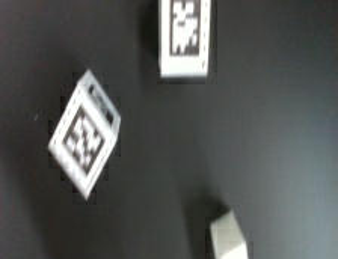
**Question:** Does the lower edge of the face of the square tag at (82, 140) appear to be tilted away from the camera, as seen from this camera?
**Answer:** Yes

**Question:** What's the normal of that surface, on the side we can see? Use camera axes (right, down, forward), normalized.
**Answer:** [0.12, 0.26, -0.96]

